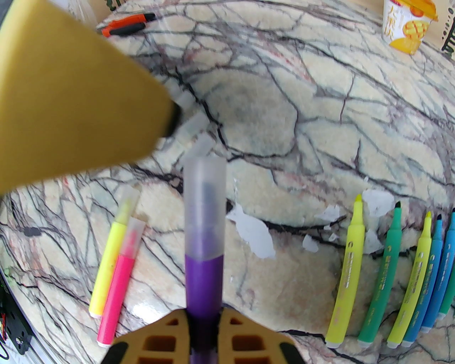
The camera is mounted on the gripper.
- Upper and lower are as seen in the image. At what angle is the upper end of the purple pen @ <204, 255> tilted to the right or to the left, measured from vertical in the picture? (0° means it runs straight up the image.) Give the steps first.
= Ends: upper <208, 156>; lower <201, 351>
Result: Right by 2°.
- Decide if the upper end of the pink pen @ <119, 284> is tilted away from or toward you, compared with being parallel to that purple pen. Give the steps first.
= Ends: upper <139, 219>; lower <103, 347>
Axis, lower to upper (right, down, forward): [0.26, -0.92, 0.30]
Other ends: upper <208, 156>; lower <201, 351>
Other axis, lower to upper: [0.03, -1.00, -0.02]
Result: Away.
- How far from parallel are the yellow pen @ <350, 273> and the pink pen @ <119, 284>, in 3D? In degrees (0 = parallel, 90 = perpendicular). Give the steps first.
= Ends: upper <357, 194>; lower <331, 348>
Axis, lower to upper (right, down, forward): [0.19, -0.92, 0.33]
Other ends: upper <139, 219>; lower <103, 347>
Other axis, lower to upper: [0.26, -0.92, 0.30]
Result: 4°.
